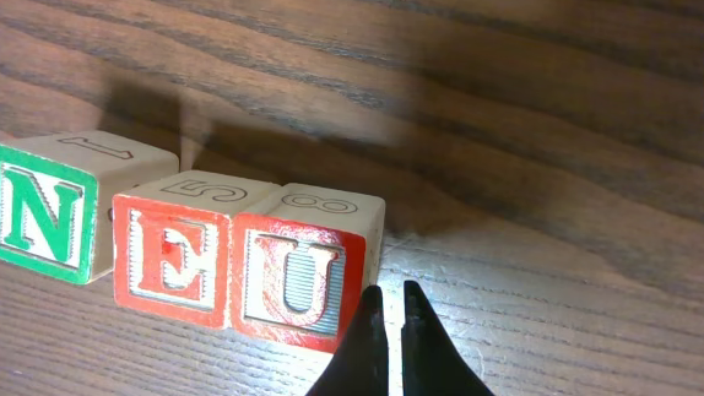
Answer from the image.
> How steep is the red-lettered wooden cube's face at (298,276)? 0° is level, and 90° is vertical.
3°
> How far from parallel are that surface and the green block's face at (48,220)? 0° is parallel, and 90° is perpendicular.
3°
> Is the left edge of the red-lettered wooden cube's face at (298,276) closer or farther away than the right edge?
farther away
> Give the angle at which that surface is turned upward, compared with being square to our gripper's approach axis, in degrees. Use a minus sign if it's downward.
17
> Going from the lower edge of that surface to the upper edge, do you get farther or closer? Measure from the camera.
closer
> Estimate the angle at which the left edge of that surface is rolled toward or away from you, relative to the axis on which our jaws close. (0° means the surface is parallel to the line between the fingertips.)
away from me by 6°
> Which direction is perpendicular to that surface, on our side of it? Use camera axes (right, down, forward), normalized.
x=-0.19, y=0.20, z=-0.96
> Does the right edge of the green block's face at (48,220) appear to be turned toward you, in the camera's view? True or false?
true
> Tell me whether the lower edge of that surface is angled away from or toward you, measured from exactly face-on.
away from me
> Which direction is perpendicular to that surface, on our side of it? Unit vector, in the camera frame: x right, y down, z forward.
x=-0.21, y=0.24, z=-0.95
